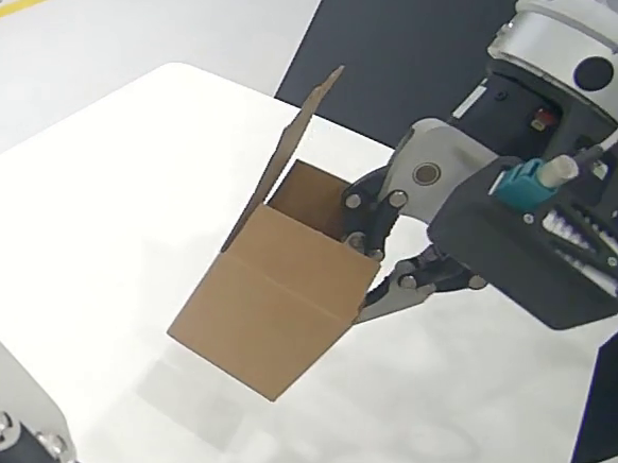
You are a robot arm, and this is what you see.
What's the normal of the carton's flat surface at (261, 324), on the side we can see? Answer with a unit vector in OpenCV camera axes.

x=-0.24, y=0.44, z=-0.87

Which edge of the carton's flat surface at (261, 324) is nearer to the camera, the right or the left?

right

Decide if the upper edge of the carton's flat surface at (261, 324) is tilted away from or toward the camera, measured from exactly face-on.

toward

